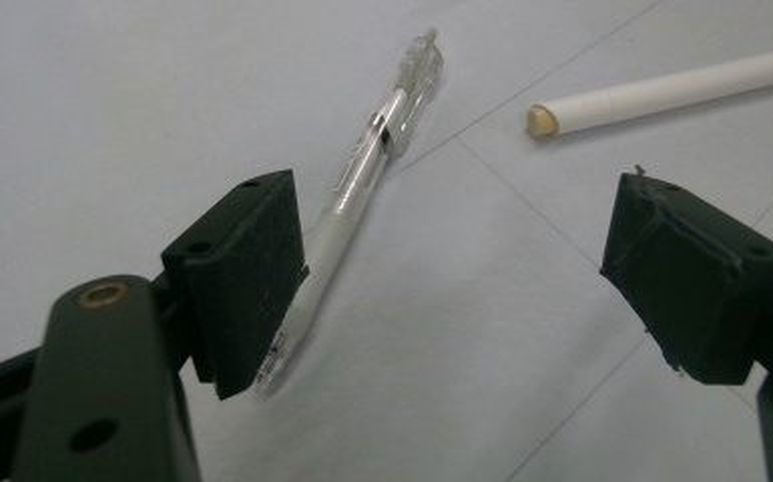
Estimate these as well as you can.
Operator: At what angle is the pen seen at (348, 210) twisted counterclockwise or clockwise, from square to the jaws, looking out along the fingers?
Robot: clockwise by 25°
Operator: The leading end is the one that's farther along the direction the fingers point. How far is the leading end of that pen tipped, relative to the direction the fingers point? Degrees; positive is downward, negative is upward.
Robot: -45
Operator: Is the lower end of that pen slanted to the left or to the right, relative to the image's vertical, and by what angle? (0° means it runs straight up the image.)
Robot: to the left by 26°
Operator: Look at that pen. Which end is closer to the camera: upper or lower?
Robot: the lower end
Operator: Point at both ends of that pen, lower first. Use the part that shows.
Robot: (260, 391) and (436, 31)
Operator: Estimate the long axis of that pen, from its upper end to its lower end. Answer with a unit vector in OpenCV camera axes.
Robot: x=-0.36, y=0.84, z=-0.40
